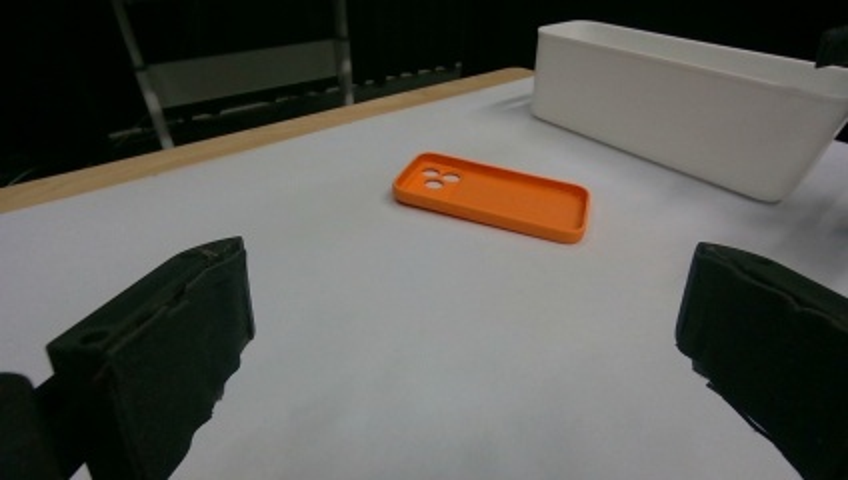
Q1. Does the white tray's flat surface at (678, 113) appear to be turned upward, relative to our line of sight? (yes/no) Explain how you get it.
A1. Normal (right, down, forward): (-0.75, 0.43, -0.50)
Result: No.

